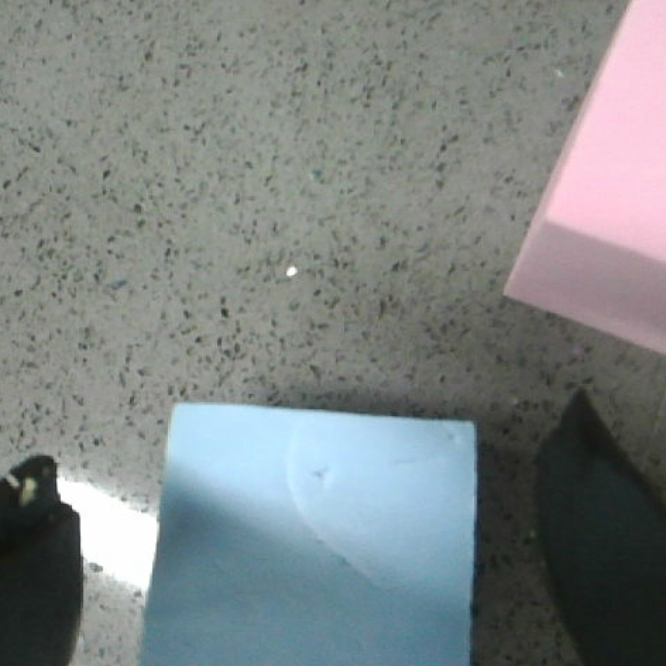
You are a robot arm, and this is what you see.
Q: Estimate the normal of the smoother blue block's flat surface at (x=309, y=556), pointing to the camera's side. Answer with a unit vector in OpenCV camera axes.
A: x=-0.07, y=-0.22, z=-0.97
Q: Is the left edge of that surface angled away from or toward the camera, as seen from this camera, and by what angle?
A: 6 degrees away from the camera
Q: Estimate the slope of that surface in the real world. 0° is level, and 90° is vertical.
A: 1 degree
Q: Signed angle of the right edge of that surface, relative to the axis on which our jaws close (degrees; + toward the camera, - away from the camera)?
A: 7
